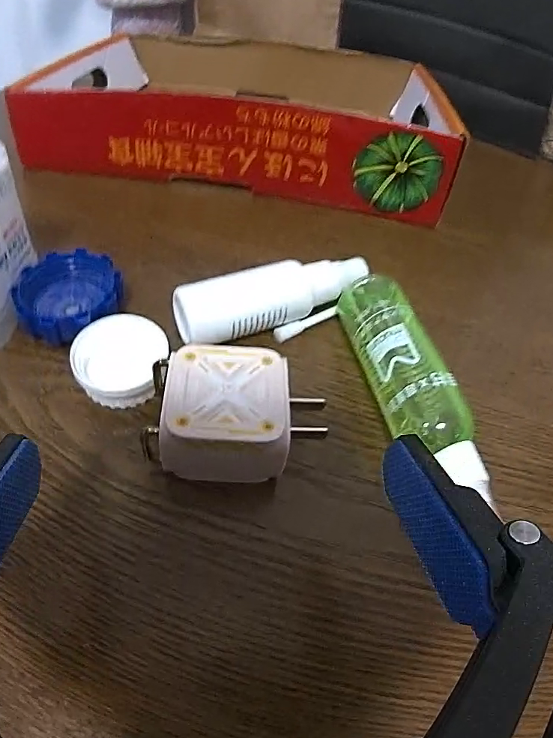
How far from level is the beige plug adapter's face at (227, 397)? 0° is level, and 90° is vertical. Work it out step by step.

Normal (right, down, forward): x=0.12, y=-0.61, z=-0.78
Up: x=0.11, y=-0.63, z=-0.77
Result: 1 degree

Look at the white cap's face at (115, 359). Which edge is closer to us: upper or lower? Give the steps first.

Normal (right, down, forward): x=0.08, y=-0.54, z=-0.84
Result: lower

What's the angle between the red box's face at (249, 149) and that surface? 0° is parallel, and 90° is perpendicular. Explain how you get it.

Normal (right, down, forward): x=-0.17, y=0.79, z=-0.59
Other normal: x=0.08, y=-0.54, z=-0.84
Result: 86 degrees

